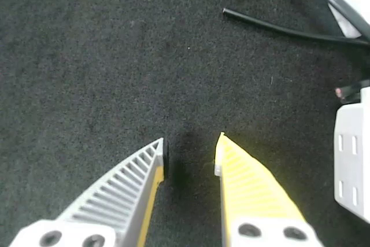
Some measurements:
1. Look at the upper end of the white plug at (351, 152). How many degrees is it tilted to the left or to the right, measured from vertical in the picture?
1 deg right.
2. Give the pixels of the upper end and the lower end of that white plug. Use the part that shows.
(352, 88) and (349, 219)
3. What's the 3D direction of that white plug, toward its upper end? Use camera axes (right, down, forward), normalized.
(0.08, -1.00, 0.04)
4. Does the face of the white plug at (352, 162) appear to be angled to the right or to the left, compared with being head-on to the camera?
Left.
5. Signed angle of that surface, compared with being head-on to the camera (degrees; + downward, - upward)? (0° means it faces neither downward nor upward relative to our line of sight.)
-3
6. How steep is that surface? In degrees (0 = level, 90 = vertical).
88 deg.
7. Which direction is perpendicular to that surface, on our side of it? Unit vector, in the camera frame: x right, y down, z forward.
(-1.00, -0.07, 0.05)
